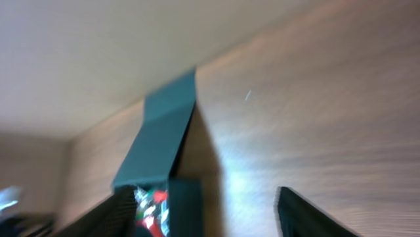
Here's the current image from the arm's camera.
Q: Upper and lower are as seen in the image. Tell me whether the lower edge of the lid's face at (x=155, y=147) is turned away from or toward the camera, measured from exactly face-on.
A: toward the camera
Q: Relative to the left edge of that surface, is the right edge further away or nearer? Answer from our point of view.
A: nearer
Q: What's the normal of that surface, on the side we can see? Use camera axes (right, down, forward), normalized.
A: x=-0.62, y=-0.60, z=-0.51
